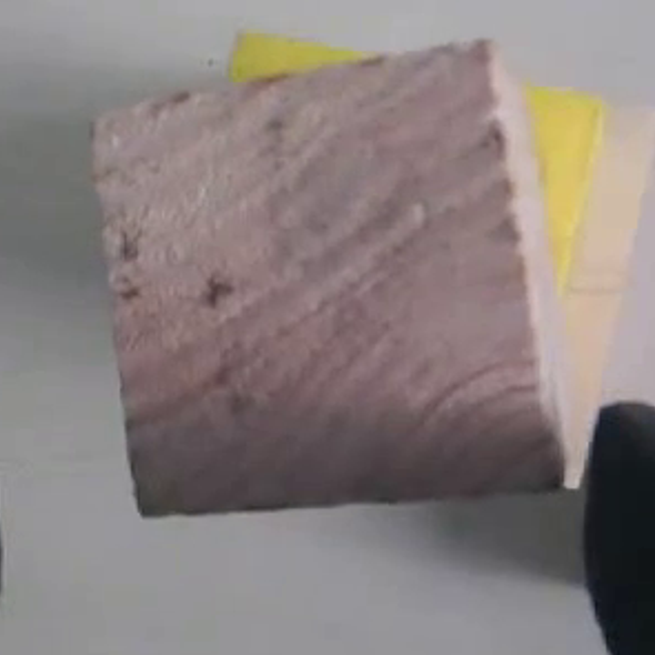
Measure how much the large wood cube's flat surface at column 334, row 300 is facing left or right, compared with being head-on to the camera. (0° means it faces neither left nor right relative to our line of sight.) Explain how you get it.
Normal (right, down, forward): (-0.24, 0.04, -0.97)
Result: Left by 13 degrees
